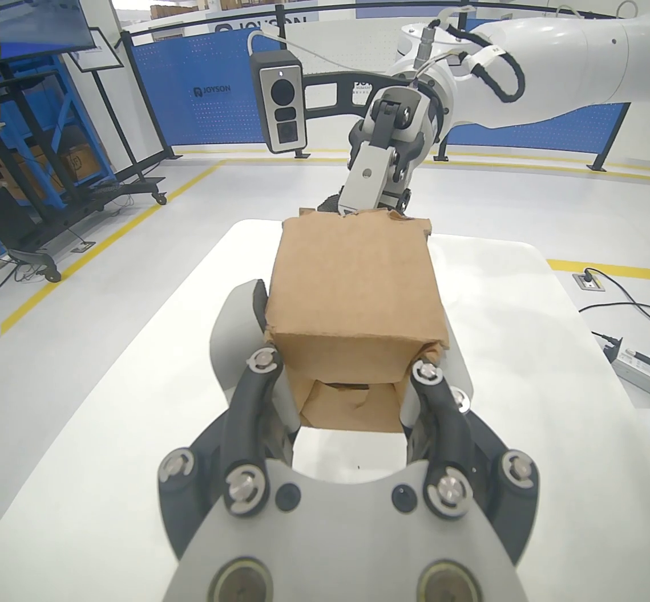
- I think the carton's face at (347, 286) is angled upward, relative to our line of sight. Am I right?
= yes
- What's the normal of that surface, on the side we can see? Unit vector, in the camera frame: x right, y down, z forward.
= (-0.02, -0.57, -0.82)
